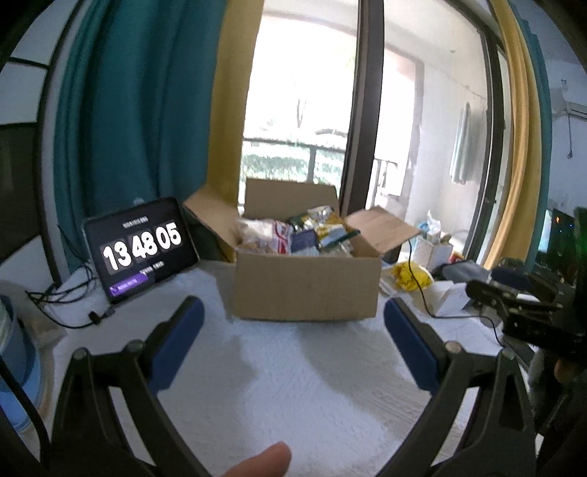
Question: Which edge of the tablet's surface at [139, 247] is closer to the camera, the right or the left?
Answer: the left edge

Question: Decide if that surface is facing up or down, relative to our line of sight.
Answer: up

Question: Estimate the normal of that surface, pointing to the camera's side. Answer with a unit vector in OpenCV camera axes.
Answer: [0.81, -0.19, -0.56]

